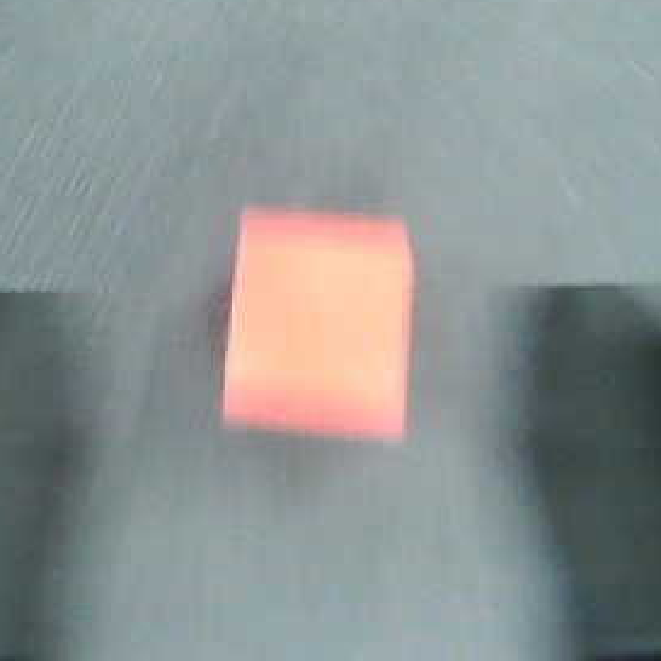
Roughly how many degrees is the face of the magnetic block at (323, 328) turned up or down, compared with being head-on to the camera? 8 degrees up
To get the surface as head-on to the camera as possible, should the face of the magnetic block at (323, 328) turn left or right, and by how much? Turn it 2 degrees left
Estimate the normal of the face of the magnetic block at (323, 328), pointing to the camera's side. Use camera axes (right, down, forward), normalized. x=0.05, y=-0.13, z=-0.99
